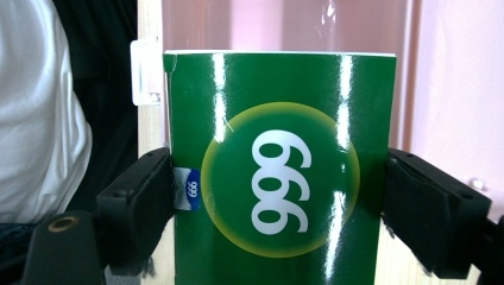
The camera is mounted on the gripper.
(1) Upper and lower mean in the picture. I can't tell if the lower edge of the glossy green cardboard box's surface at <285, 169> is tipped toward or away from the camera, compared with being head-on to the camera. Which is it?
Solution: Away.
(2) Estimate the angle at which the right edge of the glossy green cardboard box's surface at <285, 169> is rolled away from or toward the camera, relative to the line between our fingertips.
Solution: 2 degrees toward.
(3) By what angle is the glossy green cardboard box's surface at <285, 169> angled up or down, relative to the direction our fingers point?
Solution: 9 degrees up.
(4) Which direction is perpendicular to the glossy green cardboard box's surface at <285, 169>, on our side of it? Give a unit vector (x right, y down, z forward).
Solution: (-0.02, 0.16, -0.99)
